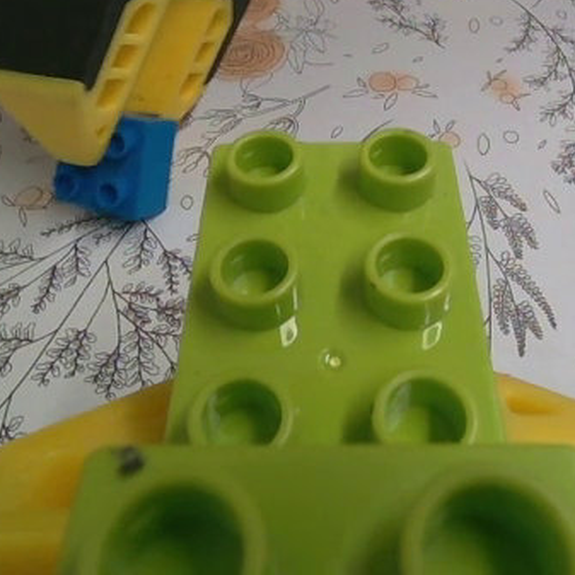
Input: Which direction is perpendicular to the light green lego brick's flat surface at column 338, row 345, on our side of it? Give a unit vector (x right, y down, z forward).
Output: (-0.06, -0.52, -0.85)
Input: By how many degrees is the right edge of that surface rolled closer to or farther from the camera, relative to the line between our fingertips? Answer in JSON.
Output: {"direction": "none", "degrees": 0}
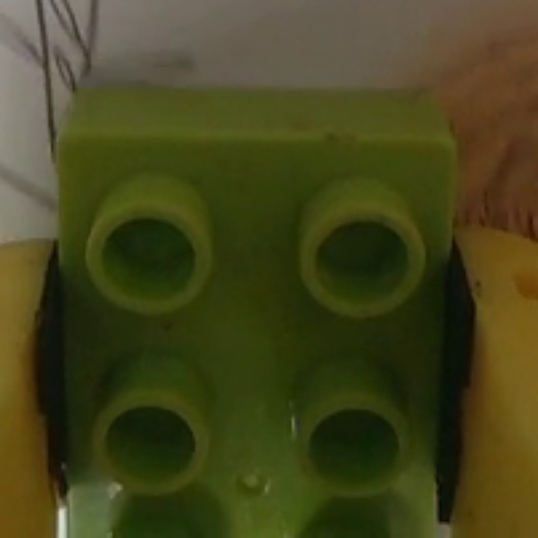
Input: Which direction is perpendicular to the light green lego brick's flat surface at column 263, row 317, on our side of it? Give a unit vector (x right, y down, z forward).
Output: (0.03, 0.48, -0.88)
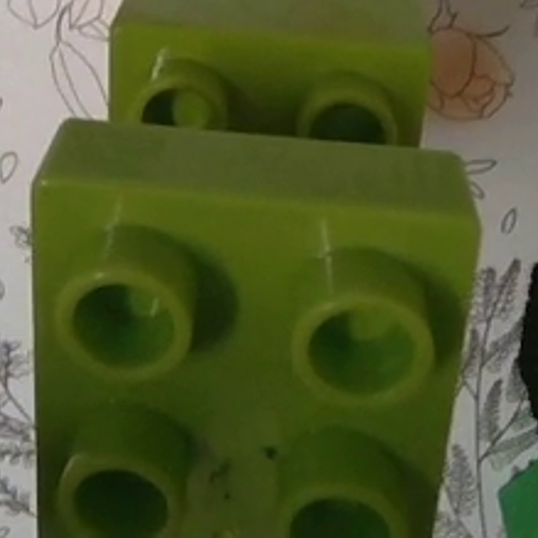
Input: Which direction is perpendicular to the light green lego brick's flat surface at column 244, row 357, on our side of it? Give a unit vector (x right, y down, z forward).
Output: (-0.02, 0.57, -0.82)
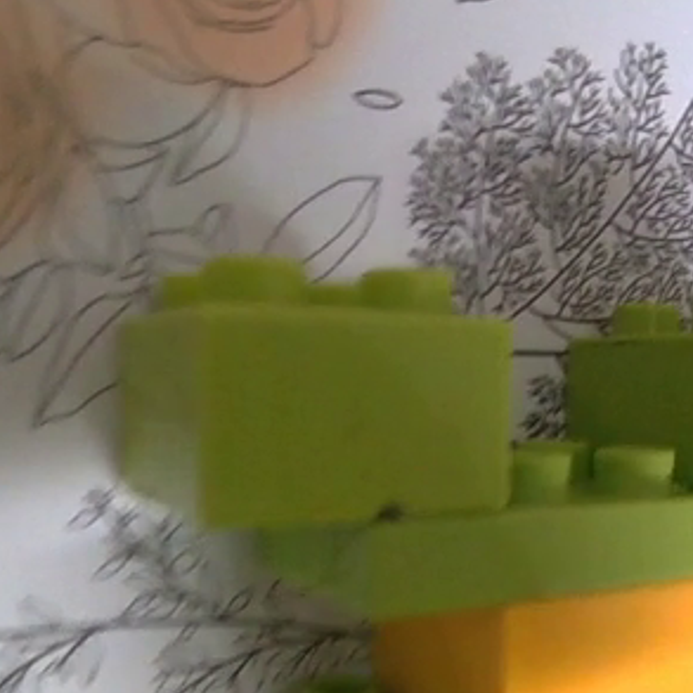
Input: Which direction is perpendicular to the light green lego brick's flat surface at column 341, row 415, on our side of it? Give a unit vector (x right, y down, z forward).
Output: (0.42, -0.04, -0.91)
